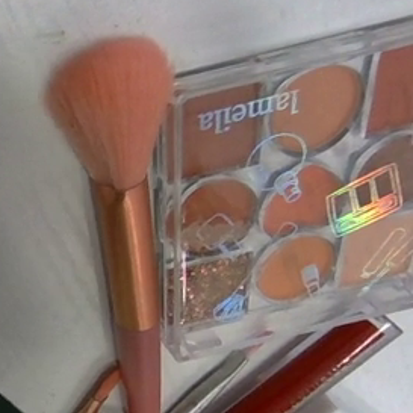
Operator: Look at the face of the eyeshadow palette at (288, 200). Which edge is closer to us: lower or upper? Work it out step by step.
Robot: Normal (right, down, forward): (0.45, 0.45, -0.77)
Result: Upper.
